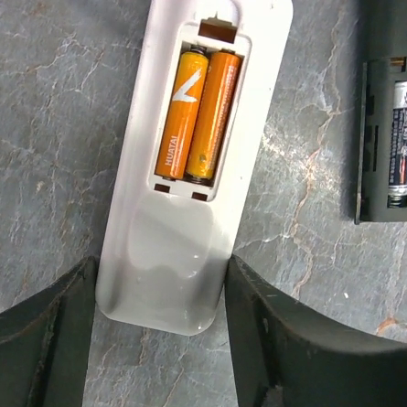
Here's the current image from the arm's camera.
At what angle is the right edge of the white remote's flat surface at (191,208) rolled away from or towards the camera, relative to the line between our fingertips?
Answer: away from the camera by 1 deg
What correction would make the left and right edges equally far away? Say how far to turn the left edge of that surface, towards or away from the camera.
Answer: turn it away from the camera by 5 deg
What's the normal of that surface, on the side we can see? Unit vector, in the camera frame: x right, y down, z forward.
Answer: (0.11, 0.14, -0.98)
